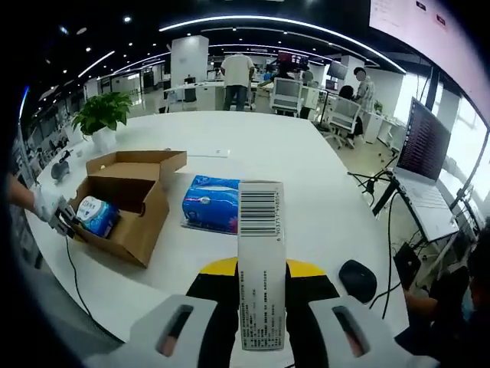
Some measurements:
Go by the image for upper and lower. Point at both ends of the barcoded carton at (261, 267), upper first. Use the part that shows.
(258, 180) and (263, 350)
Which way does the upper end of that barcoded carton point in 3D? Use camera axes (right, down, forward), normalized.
x=0.00, y=-0.93, z=0.38
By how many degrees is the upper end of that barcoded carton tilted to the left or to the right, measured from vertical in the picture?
to the left by 2 deg
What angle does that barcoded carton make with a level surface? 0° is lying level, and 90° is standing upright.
28 deg
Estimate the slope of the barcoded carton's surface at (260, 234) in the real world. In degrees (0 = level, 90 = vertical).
30 deg
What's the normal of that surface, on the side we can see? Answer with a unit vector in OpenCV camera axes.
x=-0.03, y=-0.34, z=-0.94
